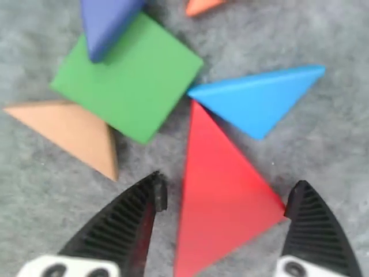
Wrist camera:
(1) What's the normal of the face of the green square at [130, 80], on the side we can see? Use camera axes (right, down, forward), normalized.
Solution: [0.19, 0.22, -0.96]
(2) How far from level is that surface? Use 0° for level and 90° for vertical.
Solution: 17°.
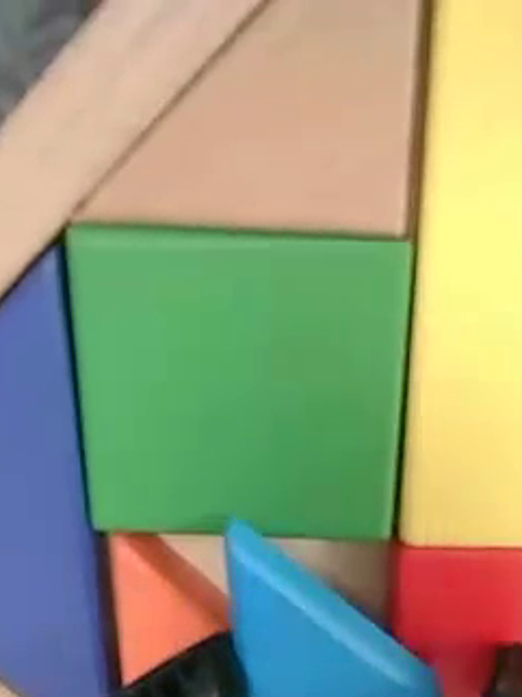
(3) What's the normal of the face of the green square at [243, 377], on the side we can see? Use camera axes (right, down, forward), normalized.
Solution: [-0.06, 0.32, -0.95]
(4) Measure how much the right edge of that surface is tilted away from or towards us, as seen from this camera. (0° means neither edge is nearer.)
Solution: 5° towards.
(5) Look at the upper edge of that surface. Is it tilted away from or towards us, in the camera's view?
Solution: Towards.
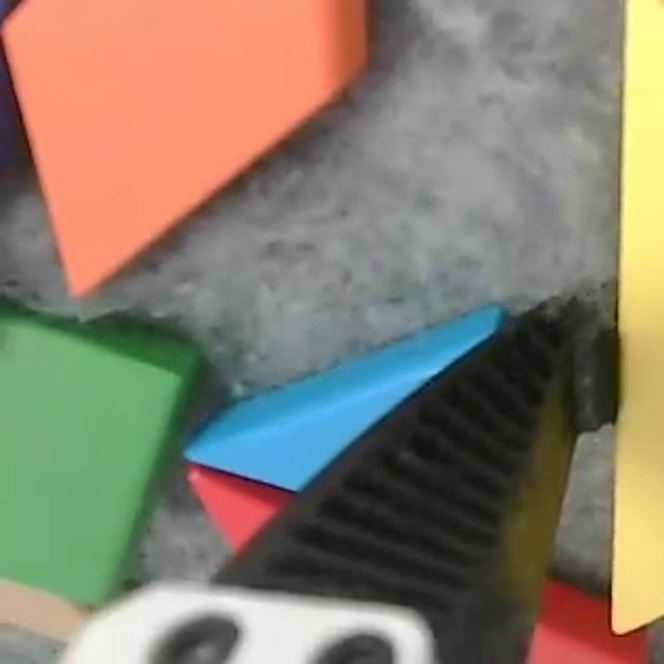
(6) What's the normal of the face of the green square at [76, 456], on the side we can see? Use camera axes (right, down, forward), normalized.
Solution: [-0.27, 0.38, -0.89]
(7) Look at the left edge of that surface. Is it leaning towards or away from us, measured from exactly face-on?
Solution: Away.
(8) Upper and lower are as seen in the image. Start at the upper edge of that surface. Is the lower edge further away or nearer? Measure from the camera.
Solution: Further away.
